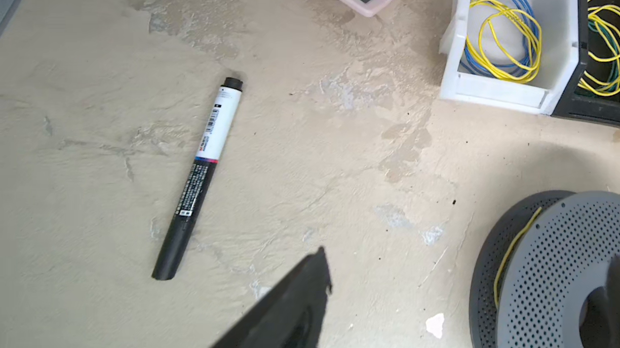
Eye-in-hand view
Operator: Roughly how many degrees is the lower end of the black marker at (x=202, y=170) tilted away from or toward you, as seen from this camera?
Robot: away from me by 2°
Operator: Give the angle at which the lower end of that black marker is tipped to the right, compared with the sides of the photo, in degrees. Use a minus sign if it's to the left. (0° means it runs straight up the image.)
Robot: -20
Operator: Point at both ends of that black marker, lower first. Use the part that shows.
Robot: (x=161, y=280) and (x=235, y=77)
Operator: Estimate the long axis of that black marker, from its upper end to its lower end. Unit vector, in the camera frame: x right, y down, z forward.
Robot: (-0.22, 0.98, -0.01)
